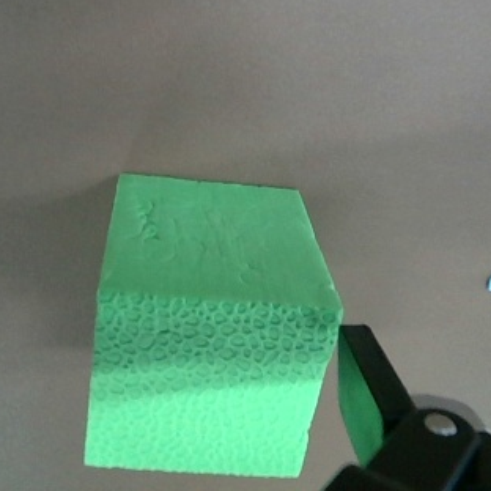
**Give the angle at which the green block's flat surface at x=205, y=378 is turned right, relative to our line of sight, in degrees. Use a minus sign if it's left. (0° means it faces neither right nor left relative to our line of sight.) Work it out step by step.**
Normal (right, down, forward): x=0.09, y=0.54, z=-0.84
Result: 2

